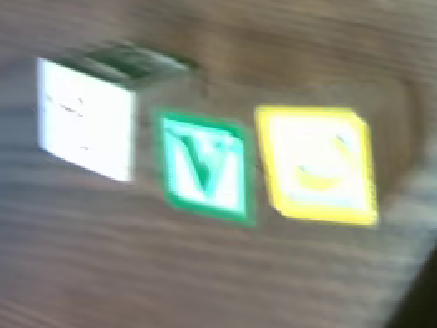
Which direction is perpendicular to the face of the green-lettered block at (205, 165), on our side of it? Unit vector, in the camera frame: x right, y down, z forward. x=-0.61, y=0.38, z=-0.70
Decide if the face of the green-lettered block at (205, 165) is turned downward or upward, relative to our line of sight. Downward
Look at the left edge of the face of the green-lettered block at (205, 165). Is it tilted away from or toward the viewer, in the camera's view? Away from the viewer
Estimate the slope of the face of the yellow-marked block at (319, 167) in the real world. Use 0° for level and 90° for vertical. 1 degree
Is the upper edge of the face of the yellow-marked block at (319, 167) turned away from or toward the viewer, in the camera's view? Toward the viewer
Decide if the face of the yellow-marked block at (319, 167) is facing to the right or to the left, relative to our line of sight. To the left
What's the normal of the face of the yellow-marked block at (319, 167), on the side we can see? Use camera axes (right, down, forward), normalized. x=-0.62, y=0.37, z=-0.69
